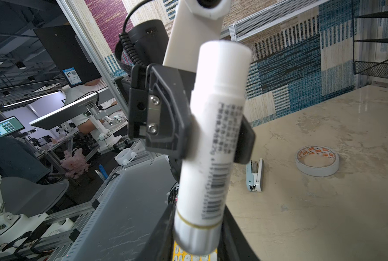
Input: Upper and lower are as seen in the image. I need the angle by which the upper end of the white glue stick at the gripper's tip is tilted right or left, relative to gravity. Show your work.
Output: Ends: upper column 229, row 41; lower column 192, row 254
Axis, lower to upper (right, down, forward): [0.16, -0.98, -0.13]
Up: [-0.38, -0.83, -0.40]
Result: 34 deg right
